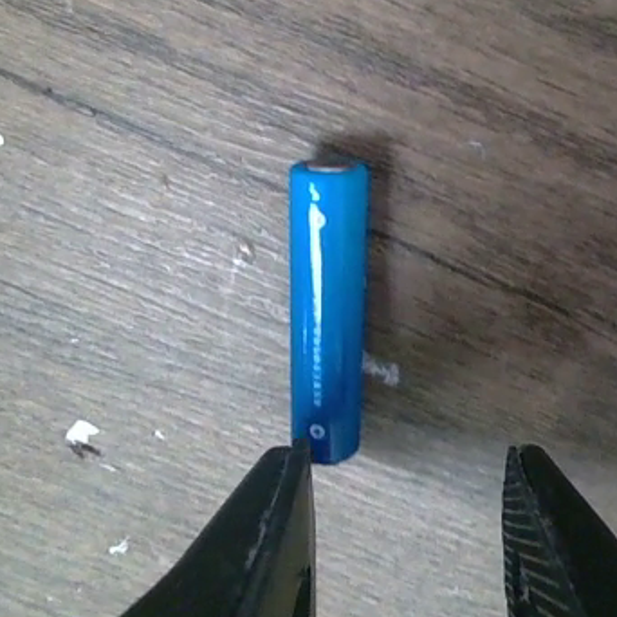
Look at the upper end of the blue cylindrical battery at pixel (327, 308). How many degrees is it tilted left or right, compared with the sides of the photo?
1 deg right
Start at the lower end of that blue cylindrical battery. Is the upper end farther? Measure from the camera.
nope
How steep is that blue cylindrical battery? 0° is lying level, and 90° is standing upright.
1 deg
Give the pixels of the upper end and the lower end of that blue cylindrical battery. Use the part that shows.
(330, 159) and (324, 463)
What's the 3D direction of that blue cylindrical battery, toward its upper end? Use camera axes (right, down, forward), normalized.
(0.00, -0.92, -0.40)
